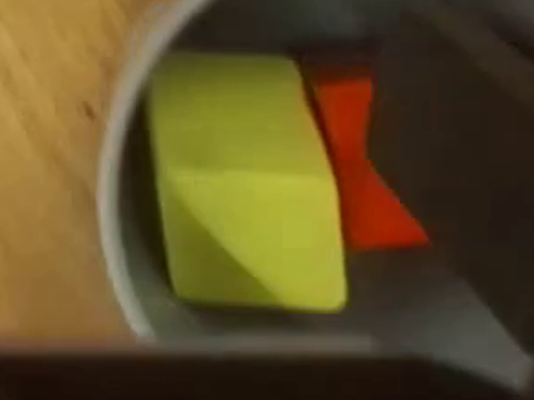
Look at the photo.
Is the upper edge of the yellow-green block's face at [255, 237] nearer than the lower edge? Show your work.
Normal (right, down, forward): x=0.13, y=0.44, z=-0.89
Result: Yes
